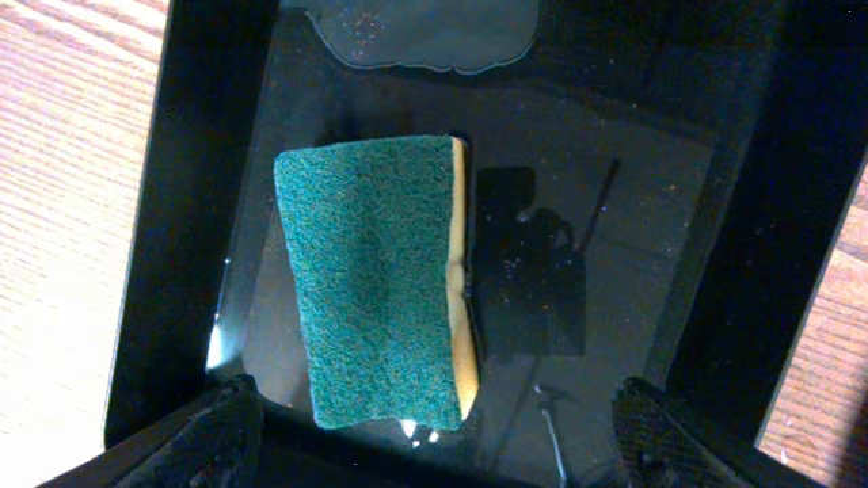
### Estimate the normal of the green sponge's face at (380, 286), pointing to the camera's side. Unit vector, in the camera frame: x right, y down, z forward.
(-0.09, 0.07, -0.99)

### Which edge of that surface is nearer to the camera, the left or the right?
the right edge

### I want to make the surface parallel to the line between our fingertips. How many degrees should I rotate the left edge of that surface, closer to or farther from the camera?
turn it 5° closer to the camera

